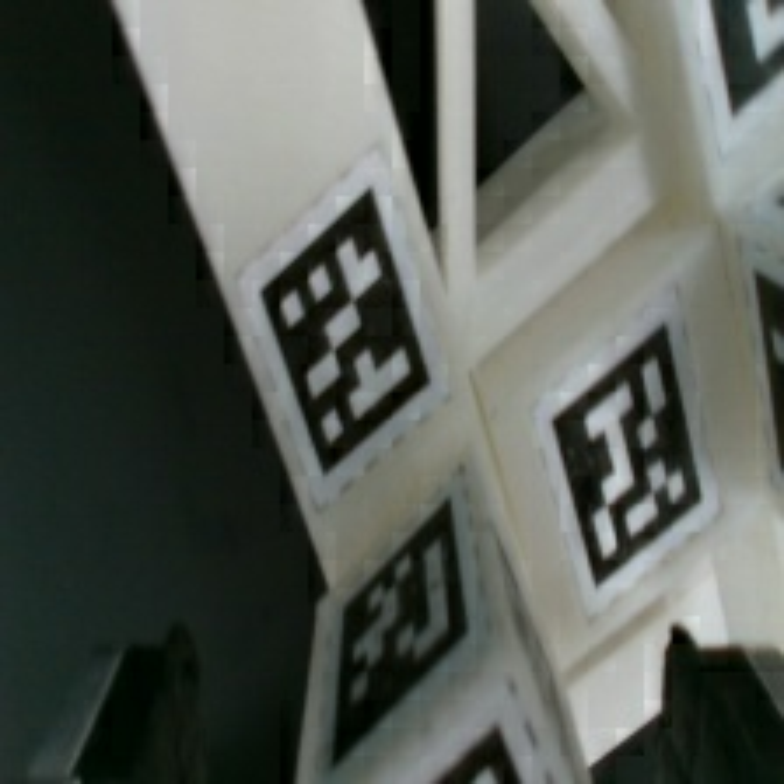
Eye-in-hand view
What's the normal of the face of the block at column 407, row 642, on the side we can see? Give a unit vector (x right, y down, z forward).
(-0.52, -0.80, -0.29)
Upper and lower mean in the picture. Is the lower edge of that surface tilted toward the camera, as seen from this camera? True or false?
true
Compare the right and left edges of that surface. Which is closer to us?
the right edge
